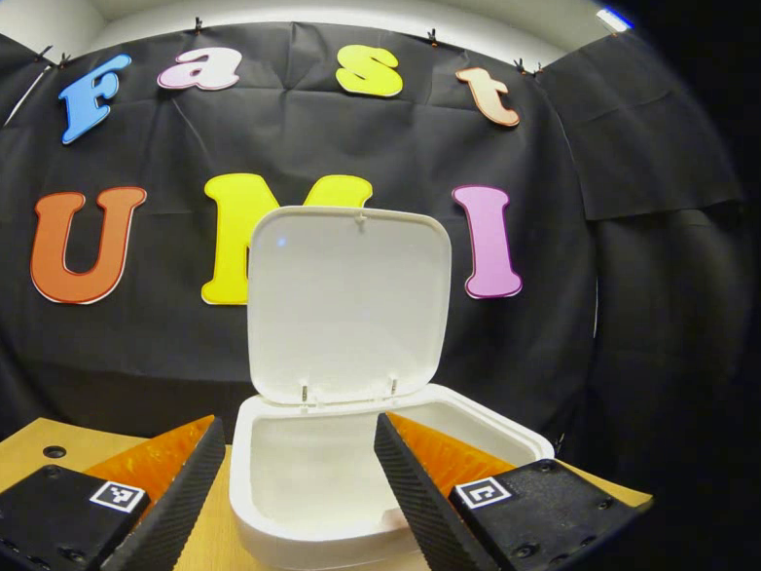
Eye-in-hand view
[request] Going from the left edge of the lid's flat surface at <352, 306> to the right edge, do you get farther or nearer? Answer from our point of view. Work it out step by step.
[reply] Normal (right, down, forward): (0.35, 0.07, -0.93)
Result: farther
